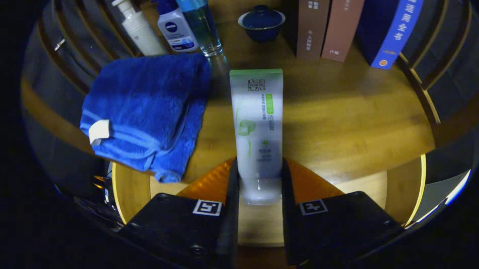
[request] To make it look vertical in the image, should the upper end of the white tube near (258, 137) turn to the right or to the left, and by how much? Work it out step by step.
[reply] Ends: upper (255, 69); lower (262, 204)
Result: turn it to the right by 3°
